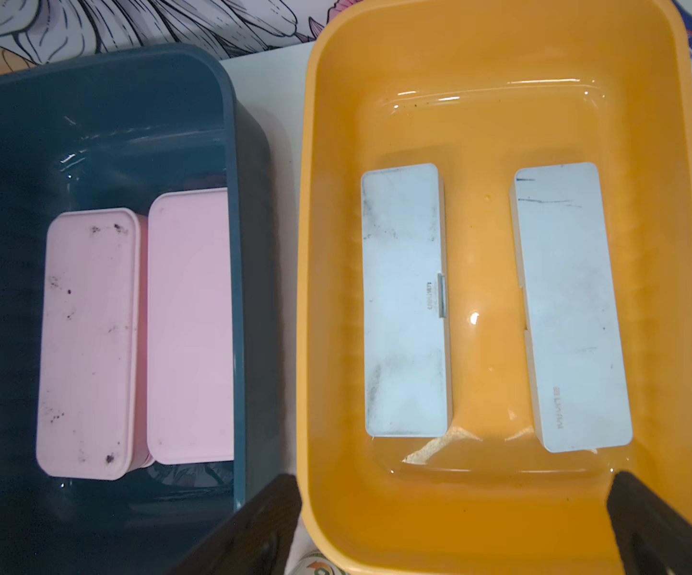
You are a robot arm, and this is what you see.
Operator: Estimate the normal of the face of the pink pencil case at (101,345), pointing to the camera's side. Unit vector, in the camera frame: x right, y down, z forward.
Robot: [-0.39, -0.11, -0.92]
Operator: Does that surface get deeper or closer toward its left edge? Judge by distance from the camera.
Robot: Deeper.
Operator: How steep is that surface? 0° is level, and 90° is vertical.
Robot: 2°.
